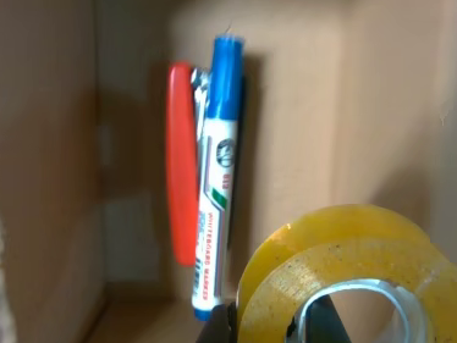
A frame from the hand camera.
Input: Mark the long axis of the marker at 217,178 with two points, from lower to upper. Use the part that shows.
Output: 206,320 and 229,34
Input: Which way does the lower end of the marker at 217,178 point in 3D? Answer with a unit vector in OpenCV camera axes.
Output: [-0.09, 0.99, 0.13]
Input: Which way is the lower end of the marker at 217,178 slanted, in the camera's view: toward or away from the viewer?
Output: away
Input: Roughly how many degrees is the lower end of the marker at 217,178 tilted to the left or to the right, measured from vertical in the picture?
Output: 5° left
